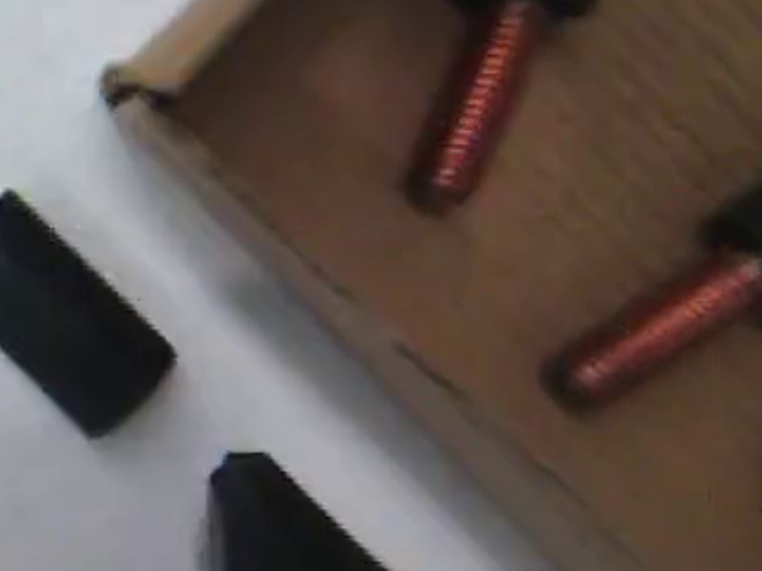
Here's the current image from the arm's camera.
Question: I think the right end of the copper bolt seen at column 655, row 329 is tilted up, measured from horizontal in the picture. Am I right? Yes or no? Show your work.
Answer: Ends: right column 759, row 256; left column 557, row 398
Result: Yes.

